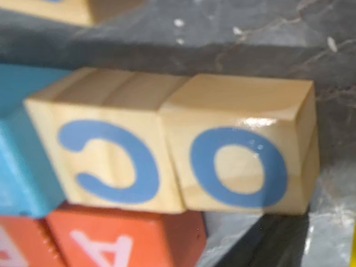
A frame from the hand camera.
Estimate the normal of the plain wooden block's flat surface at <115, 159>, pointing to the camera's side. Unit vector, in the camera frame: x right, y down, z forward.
x=-0.52, y=0.62, z=-0.59

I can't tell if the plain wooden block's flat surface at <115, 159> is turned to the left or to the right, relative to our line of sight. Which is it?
Left

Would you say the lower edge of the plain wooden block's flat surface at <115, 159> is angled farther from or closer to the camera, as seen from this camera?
Farther

